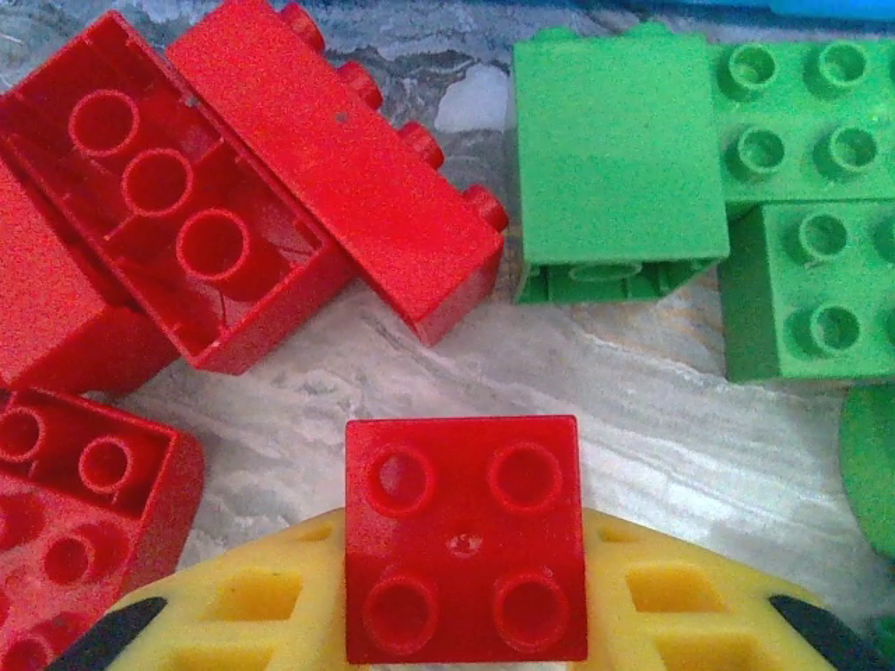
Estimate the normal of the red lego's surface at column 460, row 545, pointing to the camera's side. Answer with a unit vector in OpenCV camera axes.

[-0.05, -0.10, -0.99]

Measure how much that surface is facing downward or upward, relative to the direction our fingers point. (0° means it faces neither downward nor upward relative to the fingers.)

31 deg up

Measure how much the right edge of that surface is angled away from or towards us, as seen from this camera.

1 deg towards

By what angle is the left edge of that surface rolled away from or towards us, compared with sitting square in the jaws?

1 deg away

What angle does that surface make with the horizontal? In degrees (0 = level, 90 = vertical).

3 deg

